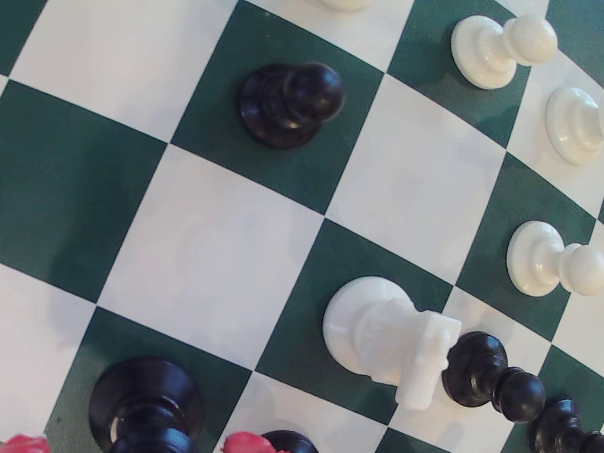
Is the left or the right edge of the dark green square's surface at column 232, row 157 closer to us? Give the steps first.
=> Normal (right, down, forward): (0.25, 0.06, -0.97)
Result: The left edge.
